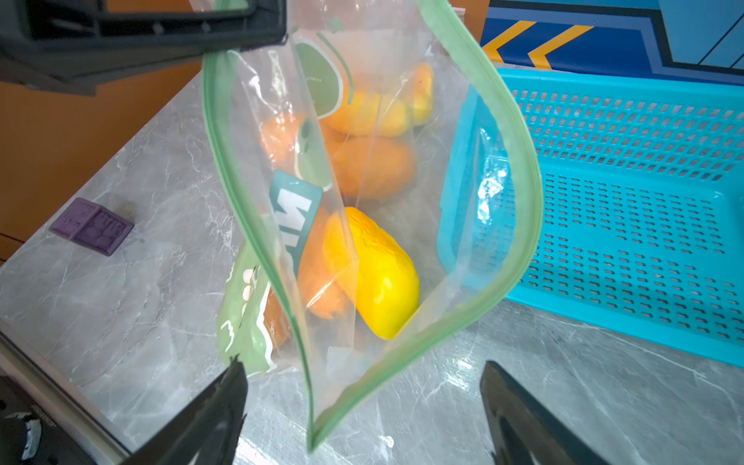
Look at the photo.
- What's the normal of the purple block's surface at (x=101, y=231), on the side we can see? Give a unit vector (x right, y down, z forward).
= [0.93, 0.26, -0.26]
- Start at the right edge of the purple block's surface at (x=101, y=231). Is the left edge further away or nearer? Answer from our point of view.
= nearer
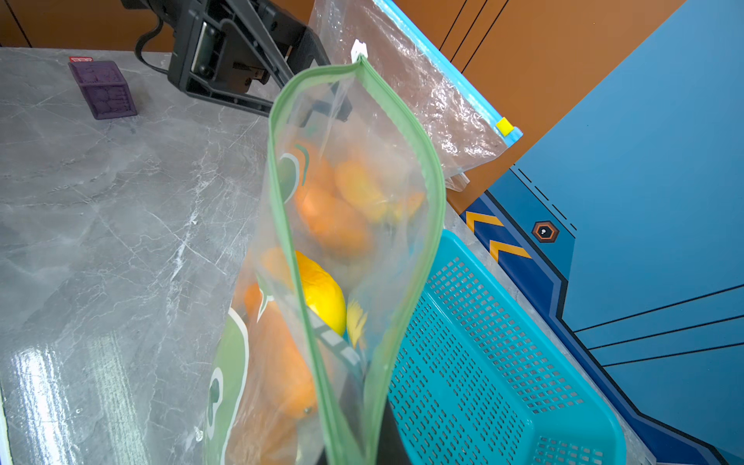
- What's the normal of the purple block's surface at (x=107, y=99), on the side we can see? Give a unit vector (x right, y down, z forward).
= [0.61, 0.76, -0.21]
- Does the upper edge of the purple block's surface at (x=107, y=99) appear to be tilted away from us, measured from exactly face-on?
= no
